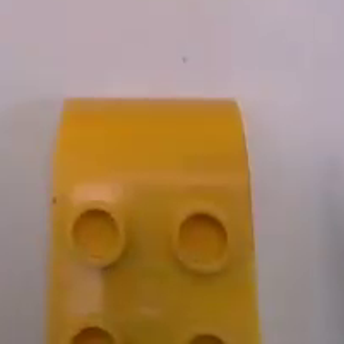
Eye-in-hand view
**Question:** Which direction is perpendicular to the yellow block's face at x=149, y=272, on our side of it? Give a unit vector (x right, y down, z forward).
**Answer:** x=0.05, y=-0.04, z=-1.00

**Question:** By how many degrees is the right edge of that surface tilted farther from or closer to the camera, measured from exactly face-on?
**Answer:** farther from the camera by 1 degree

